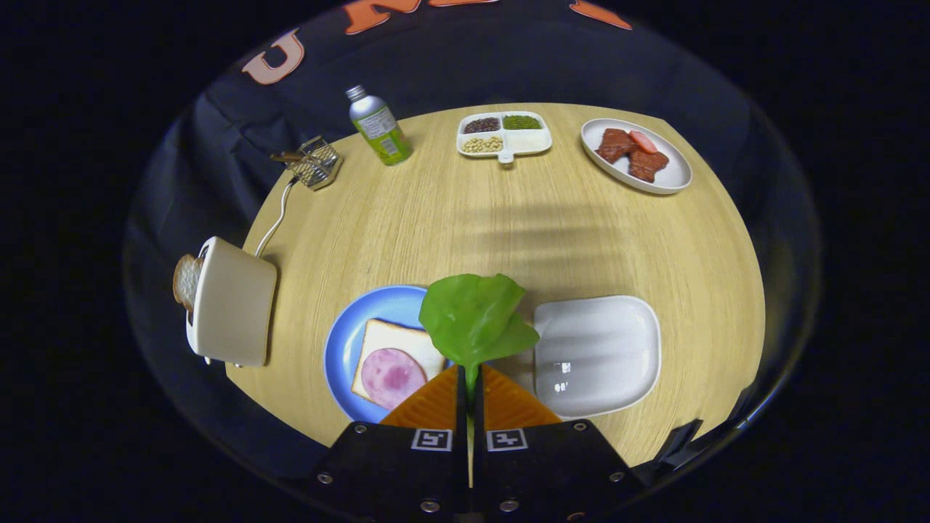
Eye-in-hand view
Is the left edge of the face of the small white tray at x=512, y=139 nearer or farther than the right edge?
farther

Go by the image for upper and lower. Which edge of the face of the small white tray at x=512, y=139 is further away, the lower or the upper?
upper

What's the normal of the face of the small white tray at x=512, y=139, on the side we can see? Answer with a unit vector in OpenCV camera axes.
[-0.23, -0.41, -0.88]

